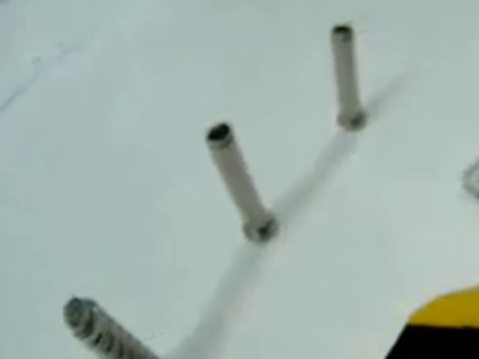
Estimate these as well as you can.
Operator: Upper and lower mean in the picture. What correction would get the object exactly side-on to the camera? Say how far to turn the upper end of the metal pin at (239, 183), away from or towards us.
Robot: Turn it away from us by 45 degrees
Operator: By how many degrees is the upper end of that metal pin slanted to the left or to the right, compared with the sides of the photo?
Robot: Left by 25 degrees
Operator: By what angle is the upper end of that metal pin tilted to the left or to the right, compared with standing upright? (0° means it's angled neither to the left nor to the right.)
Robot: 0 degrees
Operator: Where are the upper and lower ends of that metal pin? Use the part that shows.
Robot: (214, 125) and (267, 240)
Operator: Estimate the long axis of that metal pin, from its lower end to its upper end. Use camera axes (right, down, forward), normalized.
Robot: [-0.31, -0.66, -0.69]
